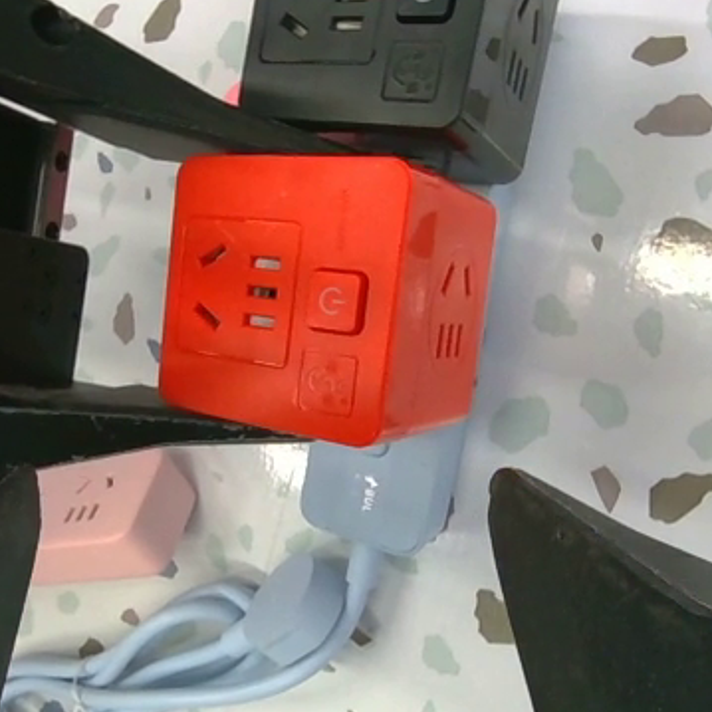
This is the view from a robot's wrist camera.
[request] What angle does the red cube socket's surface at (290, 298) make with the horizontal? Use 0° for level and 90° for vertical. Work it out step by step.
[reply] Normal (right, down, forward): [-0.44, 0.02, -0.90]
Up: [-0.42, 0.00, -0.91]
Result: 2 degrees.
